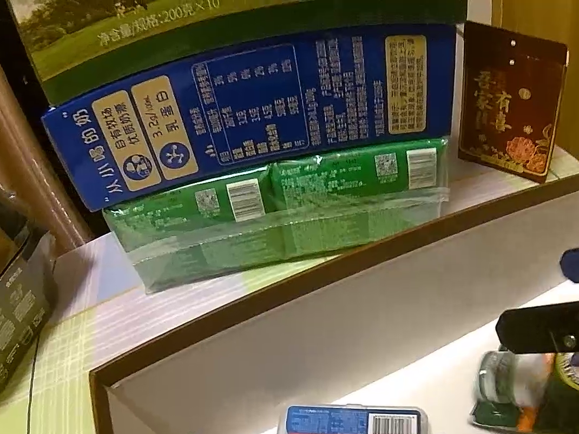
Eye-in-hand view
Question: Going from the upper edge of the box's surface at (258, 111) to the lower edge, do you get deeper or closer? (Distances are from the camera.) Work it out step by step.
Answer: Normal (right, down, forward): (0.21, 0.53, -0.82)
Result: Deeper

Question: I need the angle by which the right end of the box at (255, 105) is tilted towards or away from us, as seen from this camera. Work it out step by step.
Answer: Ends: right (462, 83); left (58, 170)
Axis, left to right (right, down, forward): (0.97, -0.23, 0.10)
Result: 6° away from us

